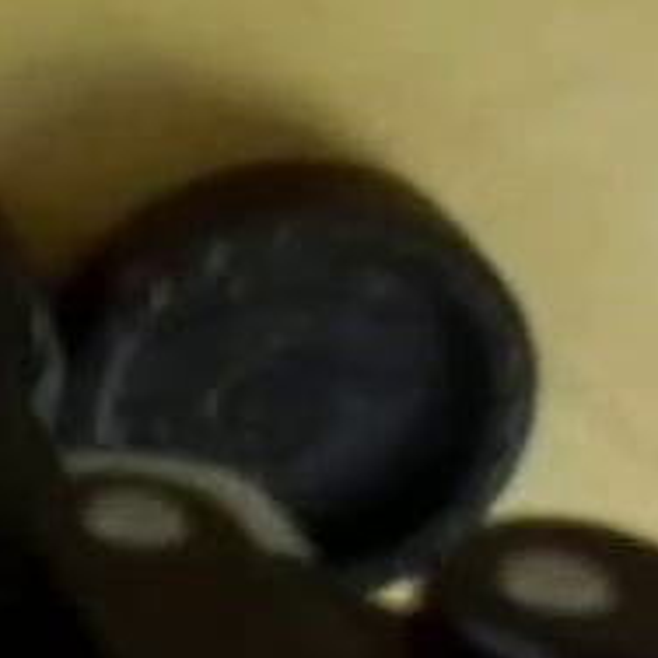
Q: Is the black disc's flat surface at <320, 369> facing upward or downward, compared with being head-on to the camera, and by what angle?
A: 30° down.
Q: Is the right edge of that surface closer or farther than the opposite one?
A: Farther.
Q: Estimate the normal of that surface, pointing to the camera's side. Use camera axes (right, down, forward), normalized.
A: (0.26, 0.47, -0.84)
